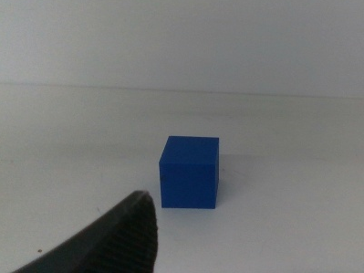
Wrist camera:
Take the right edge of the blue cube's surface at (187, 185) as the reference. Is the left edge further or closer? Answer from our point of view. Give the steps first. Normal (right, down, forward): [-0.13, 0.51, -0.85]
Result: Further
